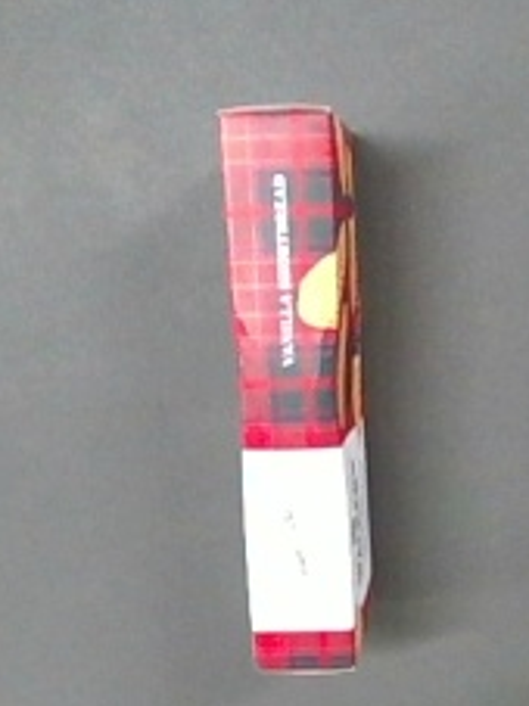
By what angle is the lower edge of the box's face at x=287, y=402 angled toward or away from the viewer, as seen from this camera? away from the viewer by 9°
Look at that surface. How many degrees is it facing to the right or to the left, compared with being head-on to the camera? to the left by 6°
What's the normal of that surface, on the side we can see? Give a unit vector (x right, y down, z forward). [-0.11, 0.11, -0.99]
